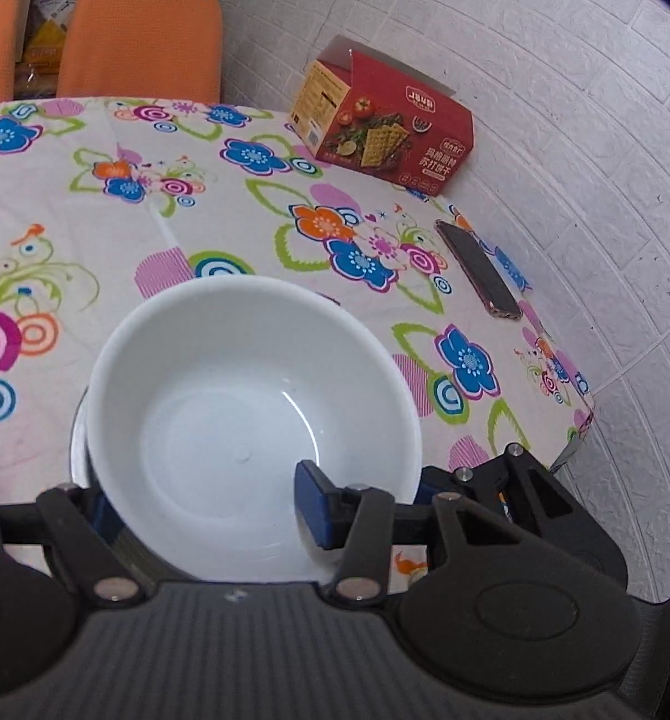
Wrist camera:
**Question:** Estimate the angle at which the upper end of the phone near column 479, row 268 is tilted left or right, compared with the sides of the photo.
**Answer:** left by 34 deg

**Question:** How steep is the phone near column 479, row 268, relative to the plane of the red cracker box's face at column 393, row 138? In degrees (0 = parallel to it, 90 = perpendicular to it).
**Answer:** 88 deg

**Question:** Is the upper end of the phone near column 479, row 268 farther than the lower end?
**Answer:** yes

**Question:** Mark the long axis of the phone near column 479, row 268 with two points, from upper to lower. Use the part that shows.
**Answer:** column 441, row 217 and column 513, row 322

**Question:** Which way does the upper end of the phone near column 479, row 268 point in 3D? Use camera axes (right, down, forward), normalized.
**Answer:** (-0.32, -0.83, 0.45)

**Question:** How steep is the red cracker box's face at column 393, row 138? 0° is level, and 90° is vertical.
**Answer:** 89 deg

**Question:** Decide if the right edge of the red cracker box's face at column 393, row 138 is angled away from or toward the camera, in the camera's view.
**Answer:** away

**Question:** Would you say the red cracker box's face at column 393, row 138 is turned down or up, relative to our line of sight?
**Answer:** down

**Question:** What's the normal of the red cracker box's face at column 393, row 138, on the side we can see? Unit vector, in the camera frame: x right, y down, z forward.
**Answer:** (0.30, 0.83, -0.47)

